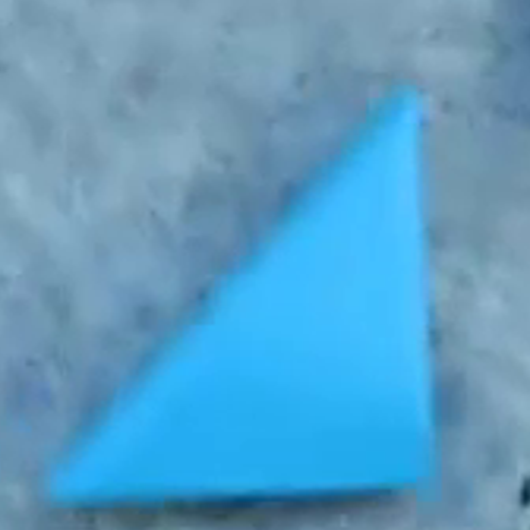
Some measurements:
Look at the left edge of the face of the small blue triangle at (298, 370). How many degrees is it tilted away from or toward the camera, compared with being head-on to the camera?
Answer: 4 degrees away.
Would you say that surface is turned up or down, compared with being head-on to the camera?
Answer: Down.
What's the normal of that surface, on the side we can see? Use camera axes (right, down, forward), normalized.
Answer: x=-0.09, y=0.15, z=-0.99
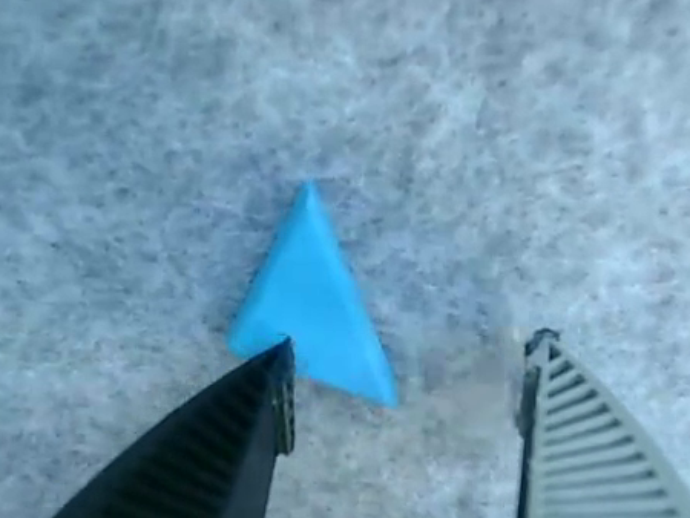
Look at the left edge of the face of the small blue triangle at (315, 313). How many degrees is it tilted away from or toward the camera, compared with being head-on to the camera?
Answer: 1 degree toward.
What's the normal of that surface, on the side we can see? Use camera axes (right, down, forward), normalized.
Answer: x=0.05, y=0.52, z=-0.85
